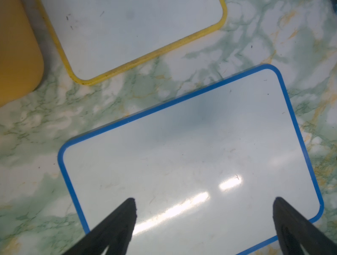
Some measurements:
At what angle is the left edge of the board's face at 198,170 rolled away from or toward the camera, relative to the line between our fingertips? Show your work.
Normal (right, down, forward): x=-0.13, y=0.01, z=-0.99
Line between the fingertips: x=0.98, y=0.01, z=-0.21
Result: toward by 5°
